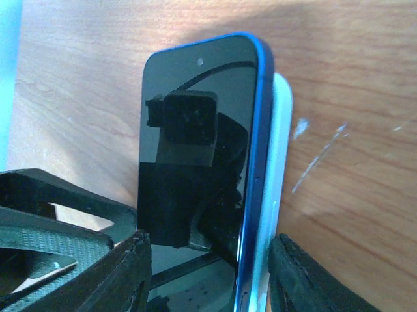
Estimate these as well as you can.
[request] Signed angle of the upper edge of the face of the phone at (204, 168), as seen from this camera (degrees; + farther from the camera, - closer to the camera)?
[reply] -6
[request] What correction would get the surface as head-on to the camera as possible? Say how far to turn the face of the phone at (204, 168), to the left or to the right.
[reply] turn it to the right by 41°
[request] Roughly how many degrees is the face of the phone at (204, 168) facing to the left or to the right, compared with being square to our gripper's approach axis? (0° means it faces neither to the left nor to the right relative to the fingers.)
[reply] to the left by 42°
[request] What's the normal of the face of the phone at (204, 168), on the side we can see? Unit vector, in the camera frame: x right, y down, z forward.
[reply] x=-0.64, y=0.04, z=-0.76
